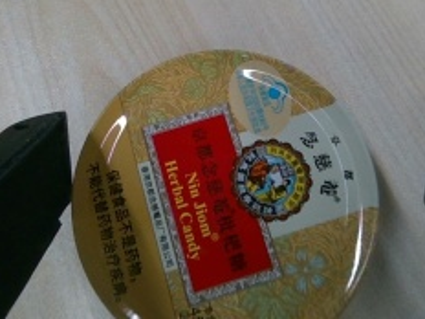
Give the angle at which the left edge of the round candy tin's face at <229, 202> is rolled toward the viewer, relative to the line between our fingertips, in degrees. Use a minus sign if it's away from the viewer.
-2
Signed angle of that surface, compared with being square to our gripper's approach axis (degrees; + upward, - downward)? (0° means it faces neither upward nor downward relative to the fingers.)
32
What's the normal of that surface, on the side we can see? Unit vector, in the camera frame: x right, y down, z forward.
(-0.02, -0.10, -1.00)
